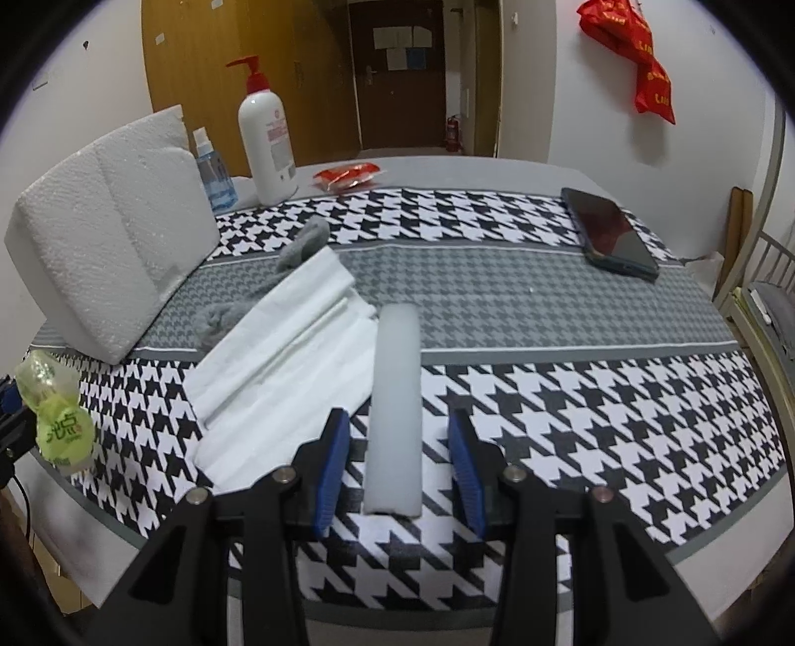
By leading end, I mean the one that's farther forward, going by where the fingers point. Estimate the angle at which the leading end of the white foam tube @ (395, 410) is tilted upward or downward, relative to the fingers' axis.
Up by 36°
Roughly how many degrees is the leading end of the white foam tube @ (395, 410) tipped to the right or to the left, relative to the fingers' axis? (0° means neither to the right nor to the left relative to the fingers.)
Right by 3°
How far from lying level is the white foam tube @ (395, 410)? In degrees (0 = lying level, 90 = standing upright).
2°
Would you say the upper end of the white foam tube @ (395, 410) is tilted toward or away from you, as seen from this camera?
Away
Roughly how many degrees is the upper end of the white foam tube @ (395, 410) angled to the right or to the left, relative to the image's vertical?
Right by 3°
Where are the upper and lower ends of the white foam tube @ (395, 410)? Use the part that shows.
(401, 304) and (390, 516)
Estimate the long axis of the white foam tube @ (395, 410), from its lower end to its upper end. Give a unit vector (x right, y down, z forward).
(0.04, -0.74, 0.67)
